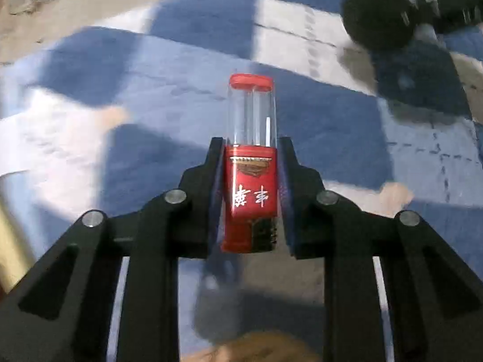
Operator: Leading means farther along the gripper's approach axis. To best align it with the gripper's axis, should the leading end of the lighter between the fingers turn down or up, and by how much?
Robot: Turn it 45° down
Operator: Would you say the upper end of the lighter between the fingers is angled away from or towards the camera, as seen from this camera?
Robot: Away from the camera
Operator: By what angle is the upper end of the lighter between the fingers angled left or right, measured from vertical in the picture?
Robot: 0°
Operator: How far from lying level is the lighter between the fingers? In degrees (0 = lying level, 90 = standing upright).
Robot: 6°
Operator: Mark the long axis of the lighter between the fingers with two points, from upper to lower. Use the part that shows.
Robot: (251, 73) and (251, 252)
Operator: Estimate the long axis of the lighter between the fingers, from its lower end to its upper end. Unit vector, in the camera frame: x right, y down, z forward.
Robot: x=0.01, y=-0.99, z=0.13
